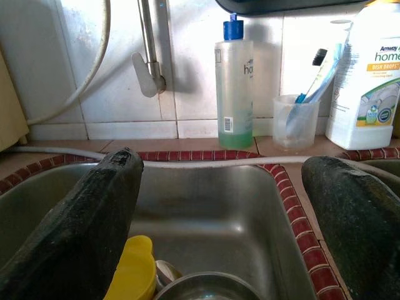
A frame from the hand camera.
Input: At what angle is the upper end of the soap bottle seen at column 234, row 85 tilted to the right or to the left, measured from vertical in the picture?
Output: Left by 1 degree.
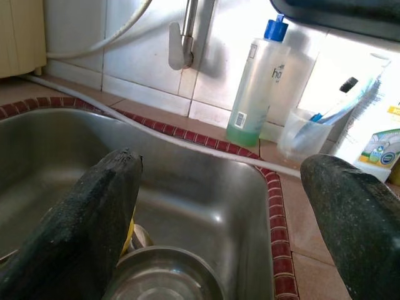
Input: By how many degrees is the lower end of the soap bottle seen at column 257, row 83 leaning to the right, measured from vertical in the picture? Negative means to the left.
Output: -19
